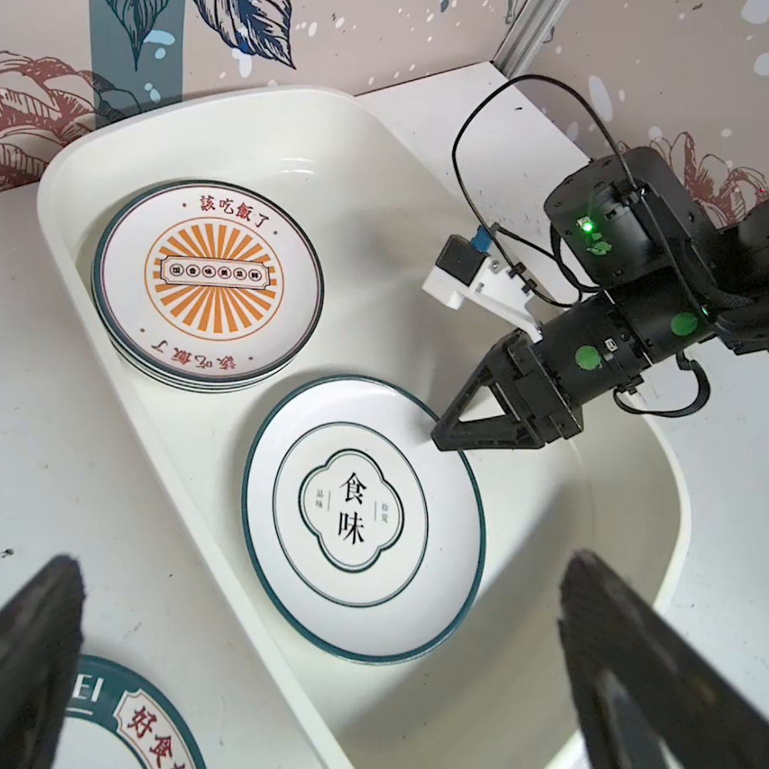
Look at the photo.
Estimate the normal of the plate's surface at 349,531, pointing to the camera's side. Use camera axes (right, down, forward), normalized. [0.38, -0.43, -0.82]
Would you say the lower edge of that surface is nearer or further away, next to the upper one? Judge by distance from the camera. Nearer.
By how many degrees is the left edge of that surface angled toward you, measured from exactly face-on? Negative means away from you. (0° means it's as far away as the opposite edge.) 20
